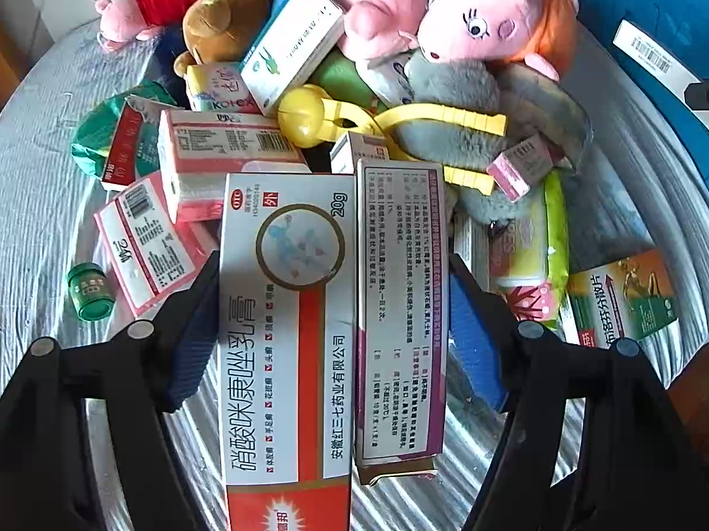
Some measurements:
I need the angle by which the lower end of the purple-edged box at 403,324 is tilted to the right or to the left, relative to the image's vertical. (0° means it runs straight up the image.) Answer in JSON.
{"direction": "left", "degrees": 1}

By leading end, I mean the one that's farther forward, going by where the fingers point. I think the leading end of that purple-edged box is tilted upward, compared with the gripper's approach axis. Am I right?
Yes.

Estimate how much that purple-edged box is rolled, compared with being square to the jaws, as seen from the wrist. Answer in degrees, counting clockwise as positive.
1

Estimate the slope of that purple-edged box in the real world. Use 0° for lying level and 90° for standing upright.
15 degrees.

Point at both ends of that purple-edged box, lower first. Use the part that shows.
396,485 and 400,158

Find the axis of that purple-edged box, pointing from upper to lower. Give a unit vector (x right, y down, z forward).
[-0.01, 1.00, -0.06]

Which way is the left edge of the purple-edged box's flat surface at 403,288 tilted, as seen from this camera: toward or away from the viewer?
Toward.

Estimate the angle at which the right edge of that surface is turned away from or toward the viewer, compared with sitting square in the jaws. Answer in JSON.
{"direction": "away", "degrees": 4}

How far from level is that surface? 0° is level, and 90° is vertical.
18 degrees.

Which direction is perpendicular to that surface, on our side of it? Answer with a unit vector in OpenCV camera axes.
[0.15, -0.04, -0.99]

